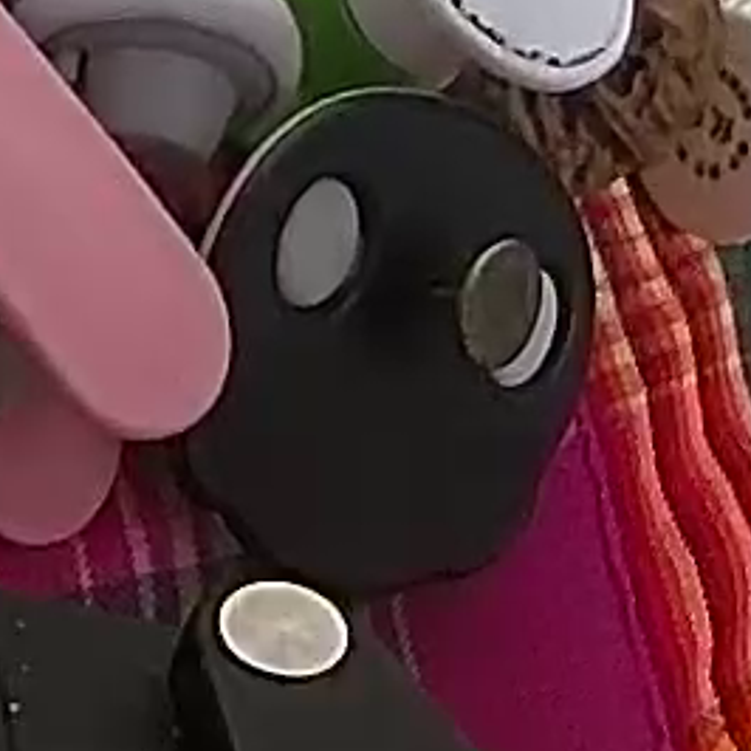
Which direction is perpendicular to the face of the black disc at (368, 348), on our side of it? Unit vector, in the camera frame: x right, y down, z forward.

(0.62, 0.09, -0.78)

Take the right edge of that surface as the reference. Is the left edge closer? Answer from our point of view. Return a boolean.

True

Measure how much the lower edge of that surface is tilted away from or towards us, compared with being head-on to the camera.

5° away from us.

